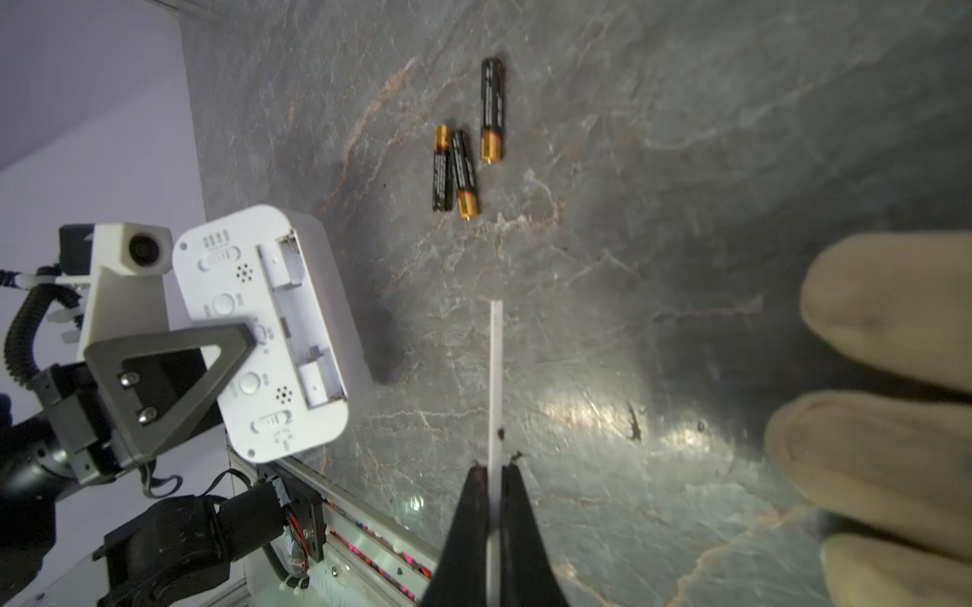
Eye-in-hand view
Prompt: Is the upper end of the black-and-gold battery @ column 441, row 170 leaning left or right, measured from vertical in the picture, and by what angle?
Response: 0°

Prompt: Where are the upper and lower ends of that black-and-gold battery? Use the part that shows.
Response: column 441, row 125 and column 441, row 211

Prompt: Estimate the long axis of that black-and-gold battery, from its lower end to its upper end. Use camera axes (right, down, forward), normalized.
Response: [0.02, -0.99, -0.17]

